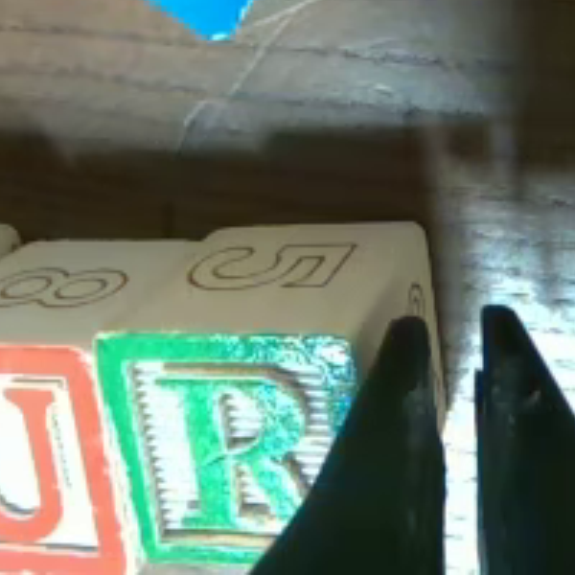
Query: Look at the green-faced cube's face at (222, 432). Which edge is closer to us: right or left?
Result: right
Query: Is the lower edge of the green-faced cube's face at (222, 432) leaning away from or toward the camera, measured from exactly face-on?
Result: away
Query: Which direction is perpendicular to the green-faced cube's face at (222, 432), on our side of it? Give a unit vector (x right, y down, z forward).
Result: [-0.32, 0.40, -0.86]
